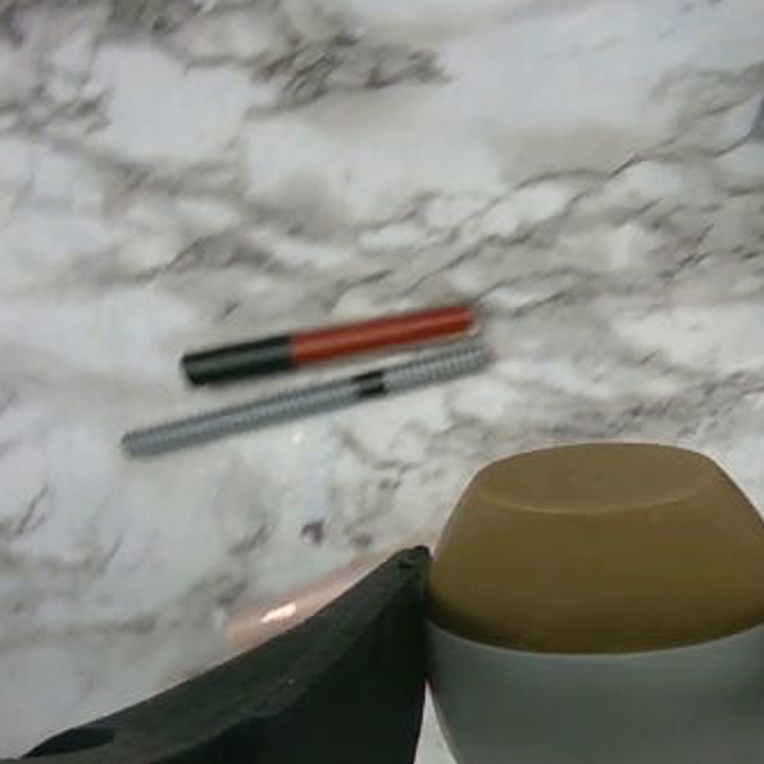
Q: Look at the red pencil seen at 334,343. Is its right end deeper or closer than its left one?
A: Closer.
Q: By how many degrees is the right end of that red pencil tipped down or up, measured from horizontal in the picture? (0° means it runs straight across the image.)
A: Up by 11°.
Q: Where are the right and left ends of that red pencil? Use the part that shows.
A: 472,316 and 183,372
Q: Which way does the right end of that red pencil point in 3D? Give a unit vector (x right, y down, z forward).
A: x=0.95, y=-0.20, z=-0.23
